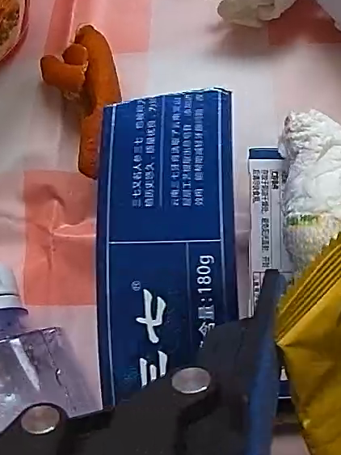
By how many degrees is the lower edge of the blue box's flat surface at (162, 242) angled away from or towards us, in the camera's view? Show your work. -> Normal (right, down, forward): (-0.14, -0.19, -0.97)
Result: towards by 10 degrees
